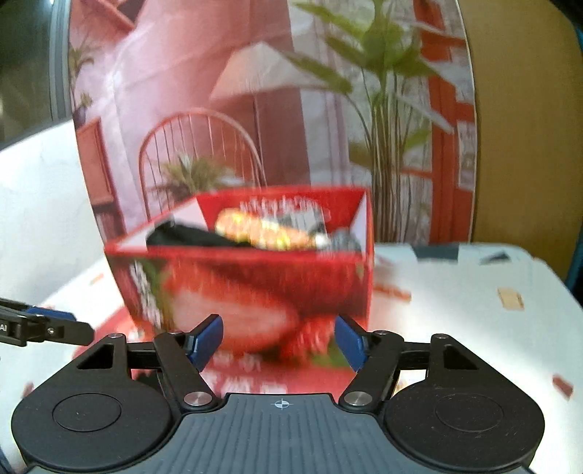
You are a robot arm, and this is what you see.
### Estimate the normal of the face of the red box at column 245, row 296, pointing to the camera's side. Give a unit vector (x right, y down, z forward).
[-0.26, 0.40, -0.88]

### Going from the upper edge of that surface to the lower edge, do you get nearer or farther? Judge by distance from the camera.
farther

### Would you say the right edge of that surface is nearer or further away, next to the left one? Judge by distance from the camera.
nearer

